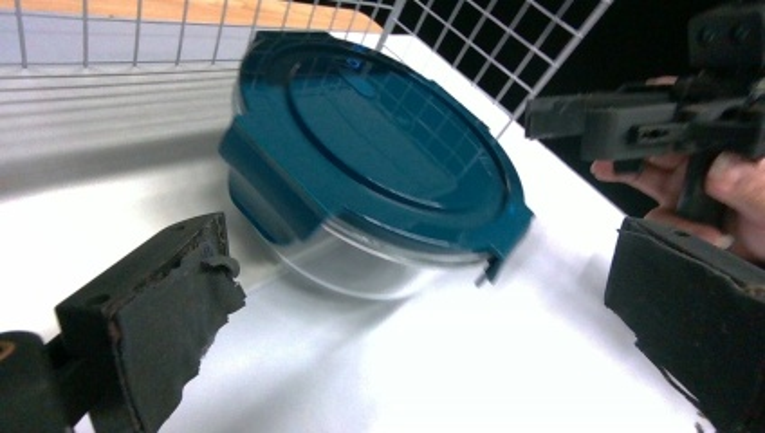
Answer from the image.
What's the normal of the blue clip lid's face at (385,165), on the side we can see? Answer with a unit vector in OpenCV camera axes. x=0.43, y=-0.63, z=-0.65
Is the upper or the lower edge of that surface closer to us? lower
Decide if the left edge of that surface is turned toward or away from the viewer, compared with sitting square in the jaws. toward
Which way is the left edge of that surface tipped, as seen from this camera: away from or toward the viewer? toward
